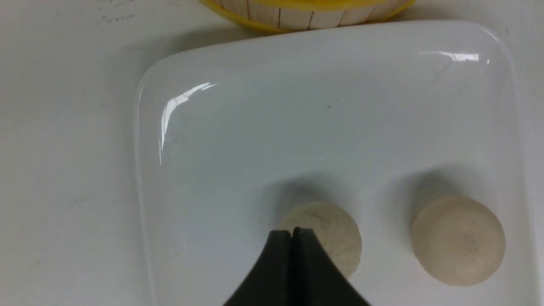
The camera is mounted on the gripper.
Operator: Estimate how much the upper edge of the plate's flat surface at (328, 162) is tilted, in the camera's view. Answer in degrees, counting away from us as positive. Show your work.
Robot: Normal (right, down, forward): (0.02, 0.01, -1.00)
Result: -2
